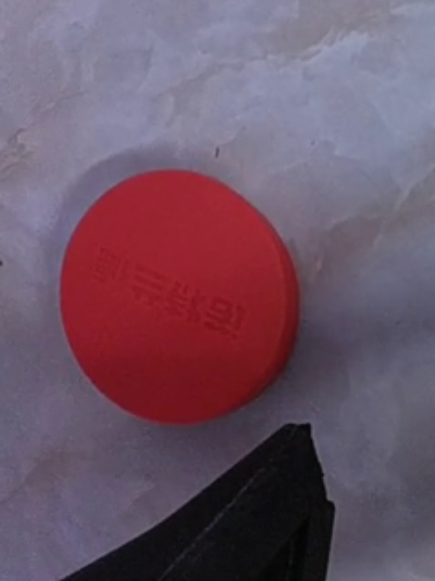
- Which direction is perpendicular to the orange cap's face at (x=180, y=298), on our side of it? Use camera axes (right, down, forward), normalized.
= [-0.23, -0.09, -0.97]
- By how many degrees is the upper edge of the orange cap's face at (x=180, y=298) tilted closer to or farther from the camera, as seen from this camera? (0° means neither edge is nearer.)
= farther by 5 degrees
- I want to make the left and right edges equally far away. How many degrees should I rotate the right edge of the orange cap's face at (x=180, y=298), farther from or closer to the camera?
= turn it farther from the camera by 16 degrees
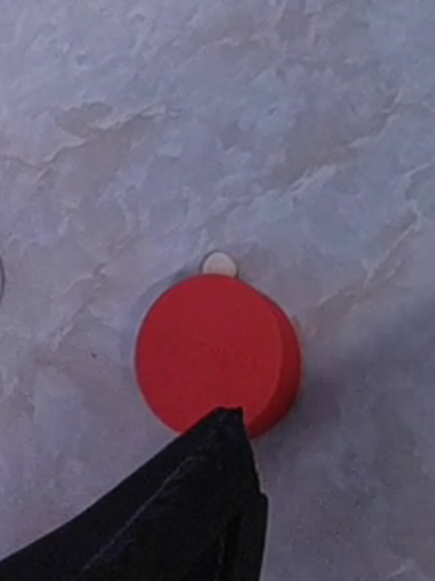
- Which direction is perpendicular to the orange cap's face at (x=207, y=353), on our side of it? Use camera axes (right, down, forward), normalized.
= [-0.42, -0.26, -0.87]
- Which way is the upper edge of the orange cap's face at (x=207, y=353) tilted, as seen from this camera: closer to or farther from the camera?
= farther
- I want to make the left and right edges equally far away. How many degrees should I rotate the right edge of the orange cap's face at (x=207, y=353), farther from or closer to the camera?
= turn it farther from the camera by 27 degrees
